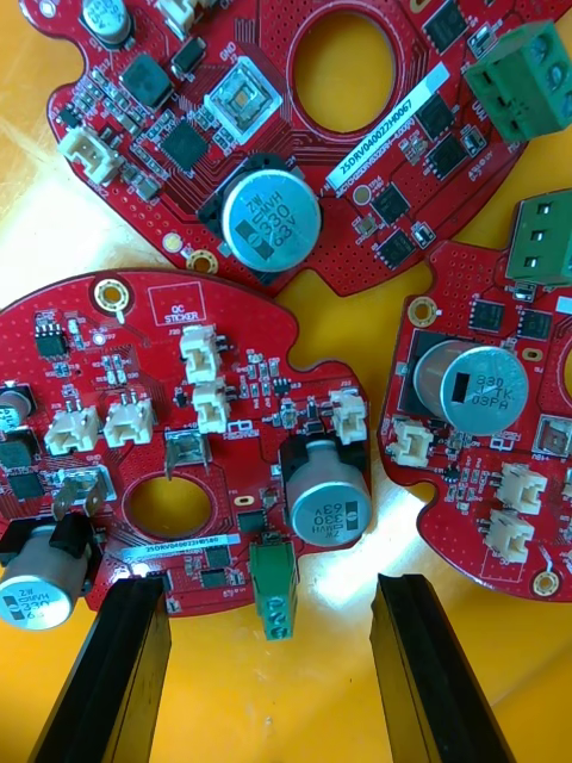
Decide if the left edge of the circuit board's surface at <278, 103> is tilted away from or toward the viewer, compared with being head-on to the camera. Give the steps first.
Normal (right, down, forward): [0.16, 0.41, -0.90]
Result: Toward the viewer.

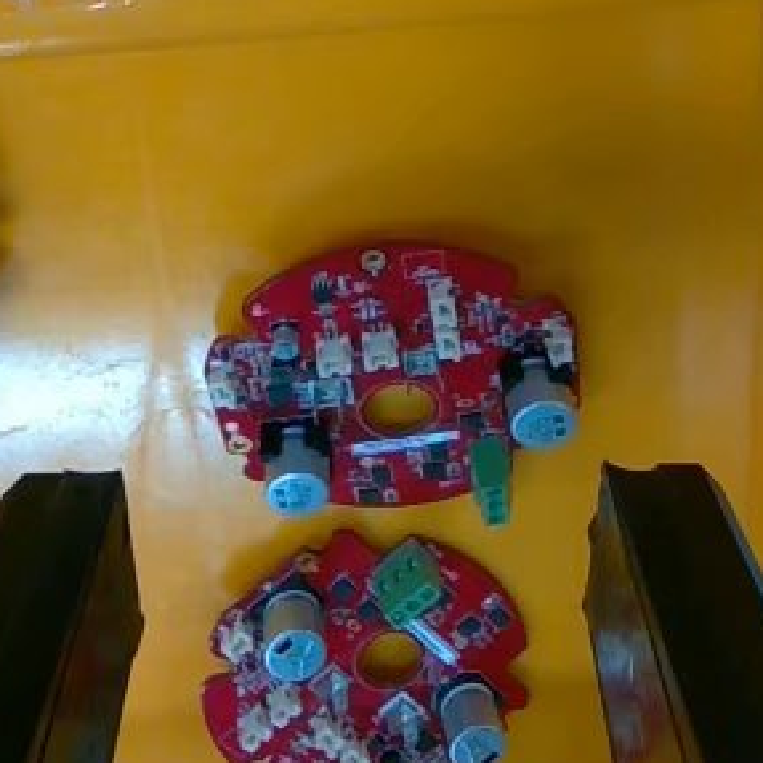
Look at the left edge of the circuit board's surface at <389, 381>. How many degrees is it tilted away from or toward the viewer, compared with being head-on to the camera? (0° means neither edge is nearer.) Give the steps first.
Normal (right, down, forward): [0.06, 0.74, -0.67]
Result: Toward the viewer by 6 degrees.

